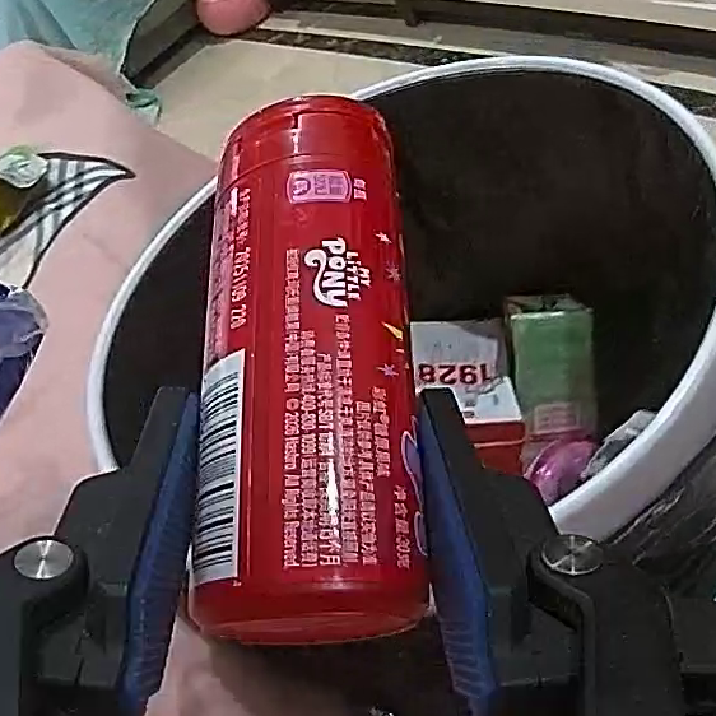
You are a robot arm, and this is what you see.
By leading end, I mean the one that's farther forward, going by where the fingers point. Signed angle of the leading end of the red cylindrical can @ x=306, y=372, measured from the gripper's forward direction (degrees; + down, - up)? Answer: -36
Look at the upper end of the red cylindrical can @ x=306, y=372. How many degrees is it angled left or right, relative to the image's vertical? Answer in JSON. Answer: {"direction": "none", "degrees": 0}
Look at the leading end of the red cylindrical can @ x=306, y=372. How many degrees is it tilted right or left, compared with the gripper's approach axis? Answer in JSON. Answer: {"direction": "none", "degrees": 0}
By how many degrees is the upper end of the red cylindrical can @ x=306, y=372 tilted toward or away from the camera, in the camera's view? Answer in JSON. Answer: {"direction": "away", "degrees": 31}
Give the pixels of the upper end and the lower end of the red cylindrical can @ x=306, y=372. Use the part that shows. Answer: x=305, y=95 and x=307, y=647
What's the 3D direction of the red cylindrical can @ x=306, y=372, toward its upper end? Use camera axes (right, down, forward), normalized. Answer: (-0.04, -0.88, 0.47)
